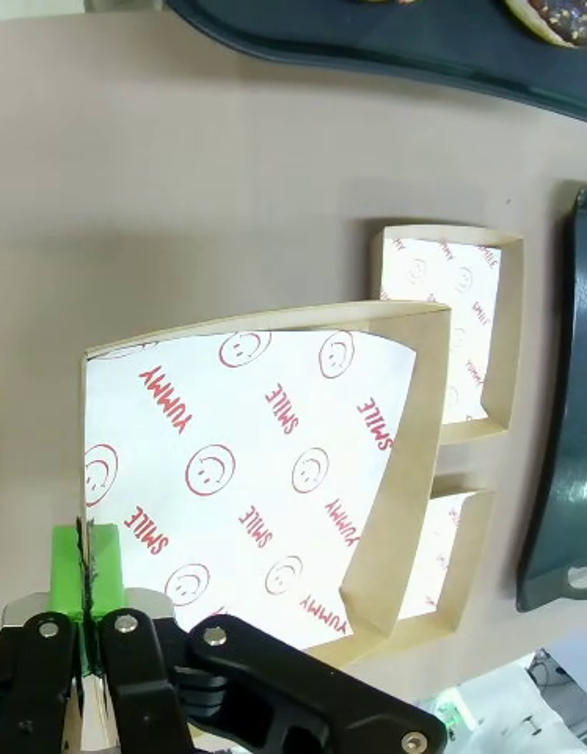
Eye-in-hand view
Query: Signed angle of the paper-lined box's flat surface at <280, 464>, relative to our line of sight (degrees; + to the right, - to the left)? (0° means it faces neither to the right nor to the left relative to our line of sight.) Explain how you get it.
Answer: Normal (right, down, forward): (0.53, 0.30, -0.79)
Result: 34
